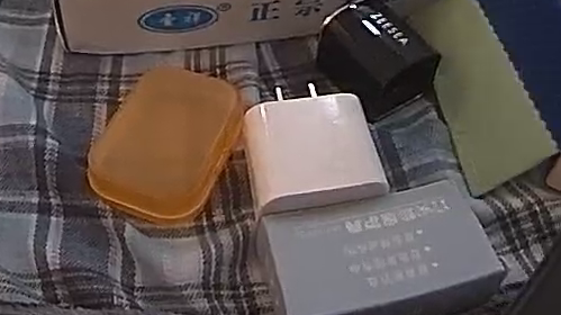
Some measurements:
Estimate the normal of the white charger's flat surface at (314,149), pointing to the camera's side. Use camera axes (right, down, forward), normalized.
x=0.07, y=-0.55, z=-0.83

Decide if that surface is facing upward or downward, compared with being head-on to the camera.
upward

